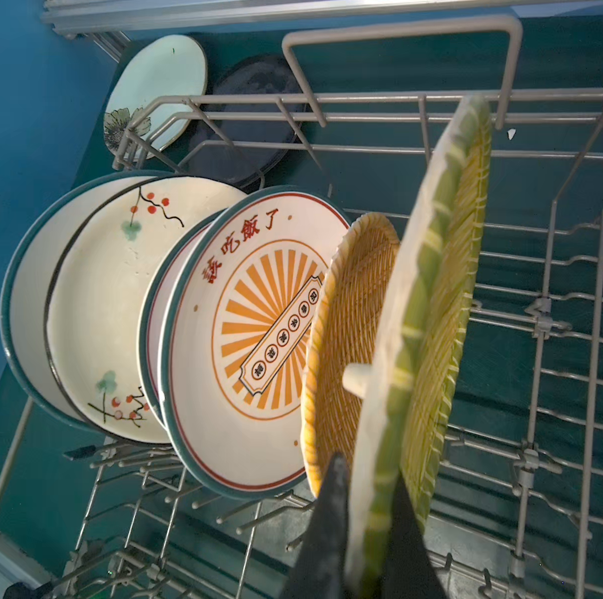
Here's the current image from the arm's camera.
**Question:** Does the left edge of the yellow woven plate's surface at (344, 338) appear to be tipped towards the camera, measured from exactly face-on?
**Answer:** Yes

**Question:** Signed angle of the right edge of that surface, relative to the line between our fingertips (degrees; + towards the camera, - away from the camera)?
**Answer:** -62

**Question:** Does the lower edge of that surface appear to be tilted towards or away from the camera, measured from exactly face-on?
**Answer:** Away

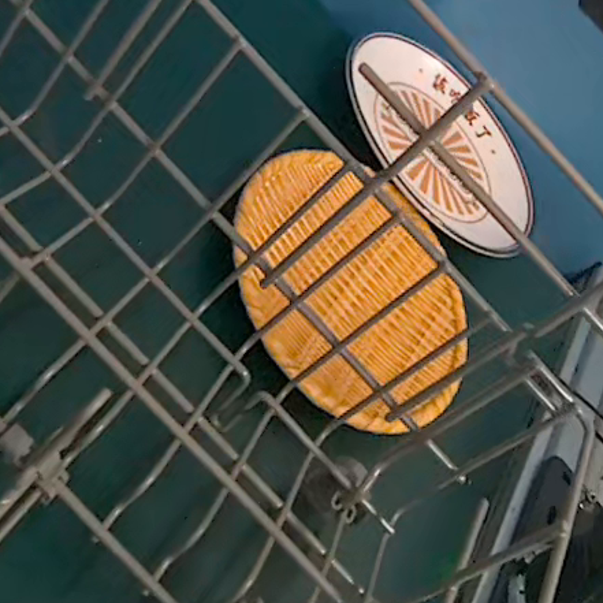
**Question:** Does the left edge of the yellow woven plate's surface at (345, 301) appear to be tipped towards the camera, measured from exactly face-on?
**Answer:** Yes

